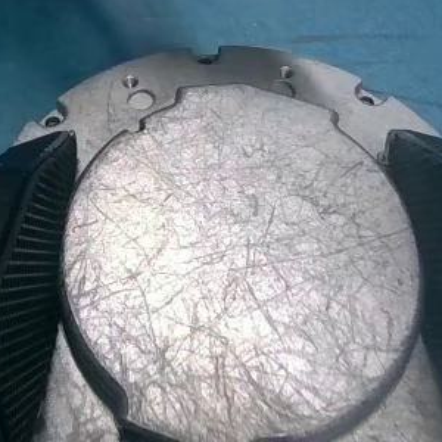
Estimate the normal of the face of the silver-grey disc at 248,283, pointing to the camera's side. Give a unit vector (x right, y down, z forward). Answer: (0.08, -0.45, -0.89)
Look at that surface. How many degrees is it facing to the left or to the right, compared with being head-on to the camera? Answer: 7 deg right
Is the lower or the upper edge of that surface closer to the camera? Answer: lower
